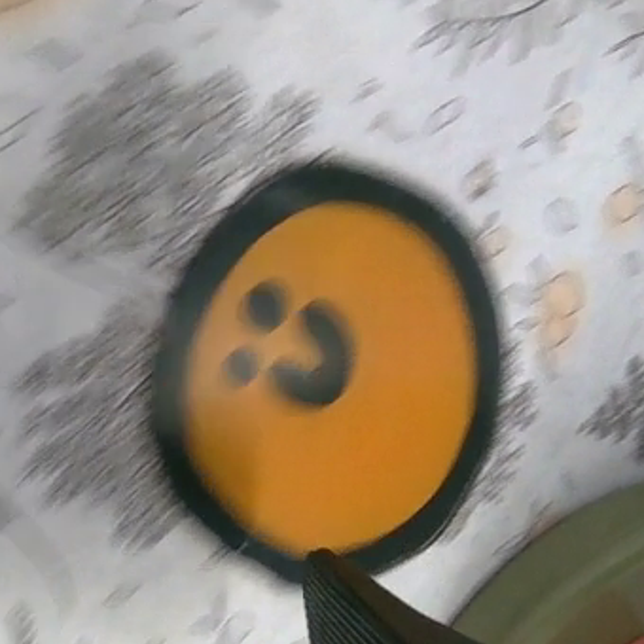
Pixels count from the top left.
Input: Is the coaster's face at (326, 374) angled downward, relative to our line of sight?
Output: yes
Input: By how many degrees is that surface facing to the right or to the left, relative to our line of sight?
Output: right by 31 degrees
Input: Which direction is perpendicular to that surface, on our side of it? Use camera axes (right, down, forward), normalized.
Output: x=0.50, y=0.17, z=-0.85
